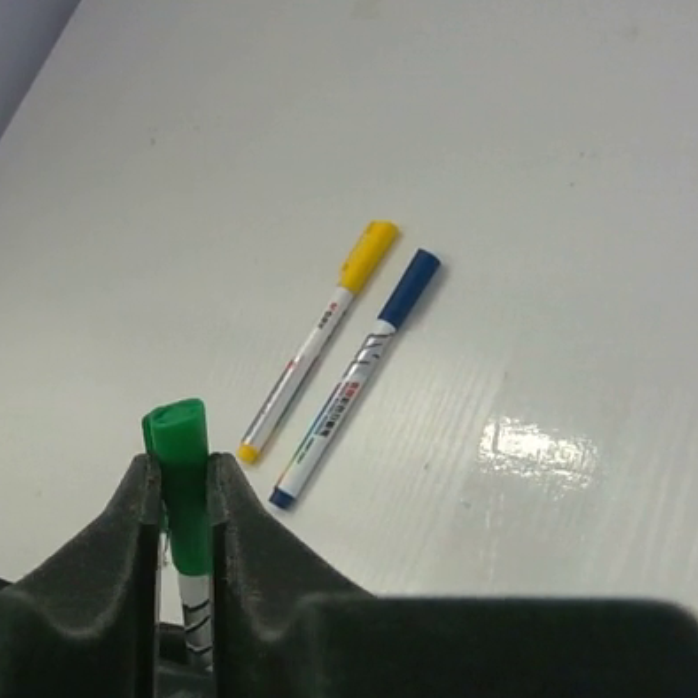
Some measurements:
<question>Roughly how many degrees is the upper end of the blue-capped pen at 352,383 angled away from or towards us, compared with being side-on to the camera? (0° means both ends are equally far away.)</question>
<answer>away from us by 12 degrees</answer>
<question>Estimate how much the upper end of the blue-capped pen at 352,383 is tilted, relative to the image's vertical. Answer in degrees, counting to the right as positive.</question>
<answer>31</answer>
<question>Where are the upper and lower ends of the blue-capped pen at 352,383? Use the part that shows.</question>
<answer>430,254 and 276,506</answer>
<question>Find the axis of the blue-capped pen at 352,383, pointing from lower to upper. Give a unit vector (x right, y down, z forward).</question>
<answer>x=0.50, y=-0.83, z=0.24</answer>
